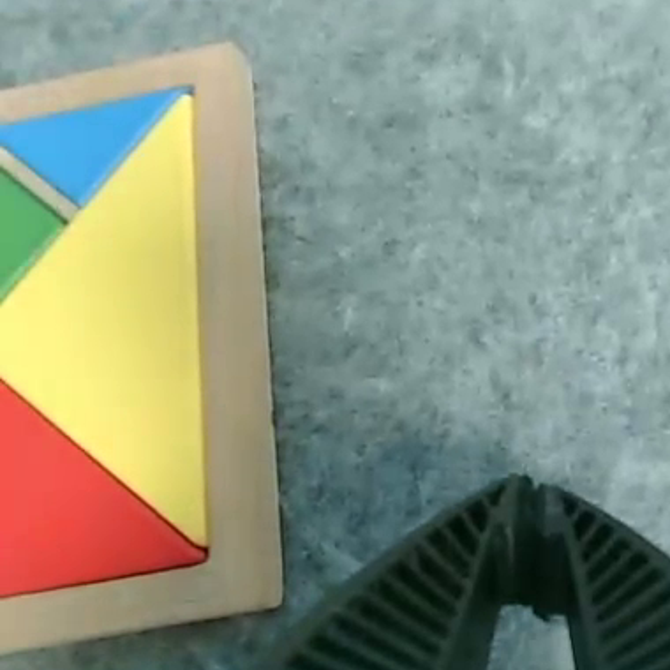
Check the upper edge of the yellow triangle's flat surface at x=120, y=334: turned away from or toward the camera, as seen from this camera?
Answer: away from the camera
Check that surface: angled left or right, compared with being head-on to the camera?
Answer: left
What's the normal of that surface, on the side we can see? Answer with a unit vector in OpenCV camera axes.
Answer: [-0.35, -0.30, -0.89]
